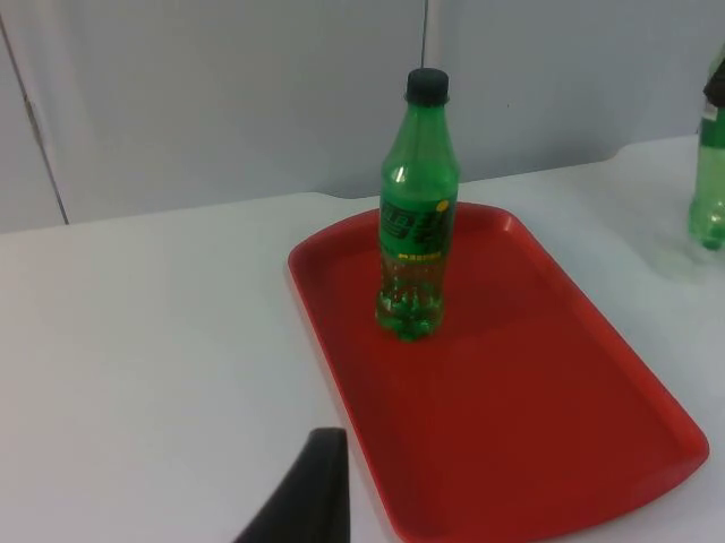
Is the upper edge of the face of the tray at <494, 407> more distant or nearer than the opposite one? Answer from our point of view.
more distant
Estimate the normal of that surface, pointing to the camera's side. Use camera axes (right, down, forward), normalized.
x=0.01, y=-0.77, z=-0.64
